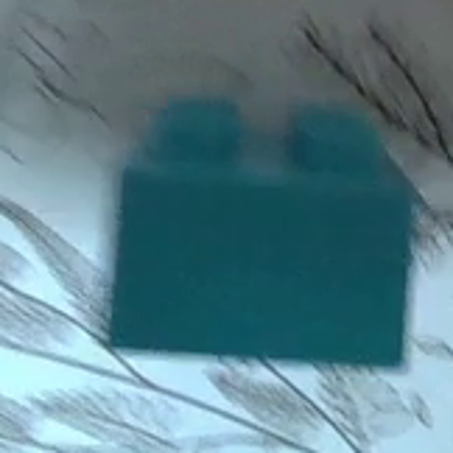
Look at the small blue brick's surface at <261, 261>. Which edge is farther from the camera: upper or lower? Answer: The lower edge.
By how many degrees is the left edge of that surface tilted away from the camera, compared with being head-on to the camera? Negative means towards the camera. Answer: -3
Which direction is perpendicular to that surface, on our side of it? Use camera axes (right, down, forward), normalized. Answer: (0.02, 0.20, -0.98)
